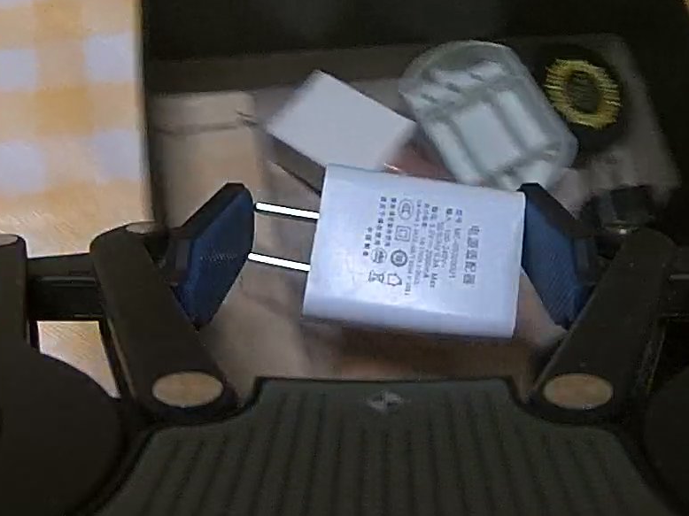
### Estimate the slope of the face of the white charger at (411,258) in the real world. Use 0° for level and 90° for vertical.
16 degrees.

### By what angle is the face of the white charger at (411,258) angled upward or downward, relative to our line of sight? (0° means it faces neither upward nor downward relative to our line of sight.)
Upward by 8 degrees.

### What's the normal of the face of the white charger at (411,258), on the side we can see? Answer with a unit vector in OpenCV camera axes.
(-0.07, -0.14, -0.99)

